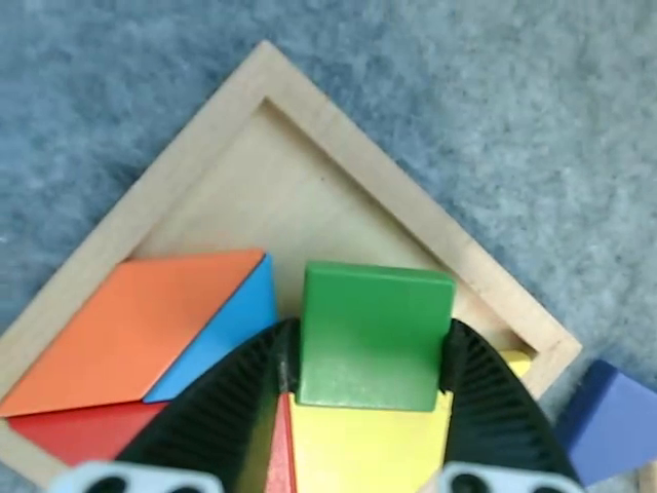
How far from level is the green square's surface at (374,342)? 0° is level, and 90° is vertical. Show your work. Normal (right, down, forward): x=0.00, y=0.18, z=-0.98
Up: x=0.14, y=0.15, z=-0.98
Result: 8°
